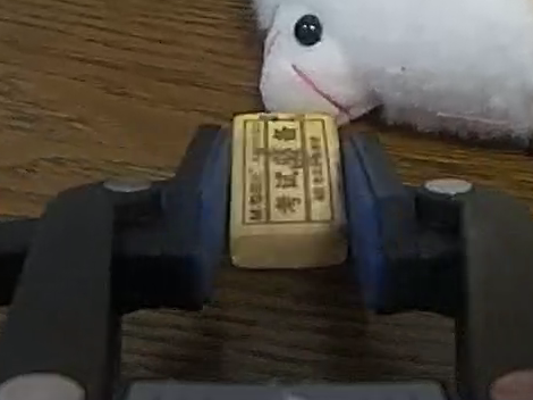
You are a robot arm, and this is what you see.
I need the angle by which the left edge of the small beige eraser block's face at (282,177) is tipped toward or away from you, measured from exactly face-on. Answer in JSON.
{"direction": "away", "degrees": 2}
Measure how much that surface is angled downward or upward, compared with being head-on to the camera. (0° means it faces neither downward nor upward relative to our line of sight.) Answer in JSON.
{"direction": "up", "degrees": 36}
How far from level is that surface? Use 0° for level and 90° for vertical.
6°
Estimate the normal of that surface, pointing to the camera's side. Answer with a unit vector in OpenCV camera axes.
(-0.04, -0.56, -0.83)
